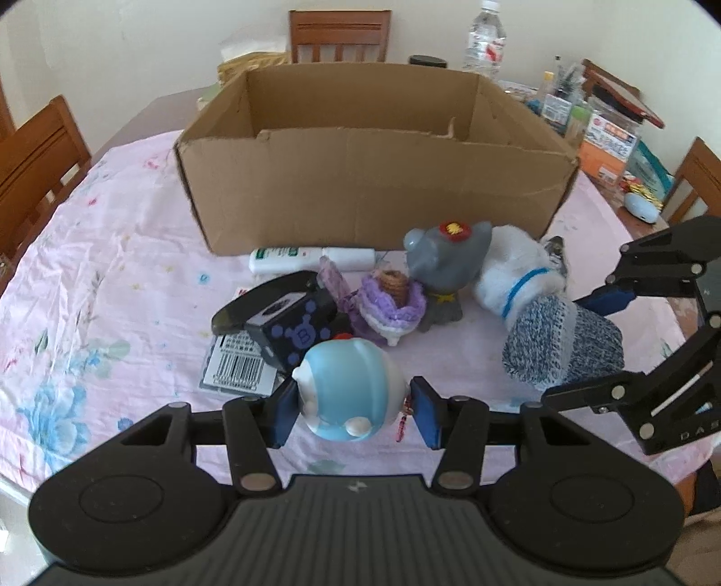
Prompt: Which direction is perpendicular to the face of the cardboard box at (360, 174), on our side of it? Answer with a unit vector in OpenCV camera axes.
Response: (0.05, 0.80, -0.60)

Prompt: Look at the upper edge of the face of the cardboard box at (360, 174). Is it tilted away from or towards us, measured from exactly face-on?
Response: Towards us

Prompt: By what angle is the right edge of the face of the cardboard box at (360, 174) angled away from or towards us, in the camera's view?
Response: Away from us by 4 deg

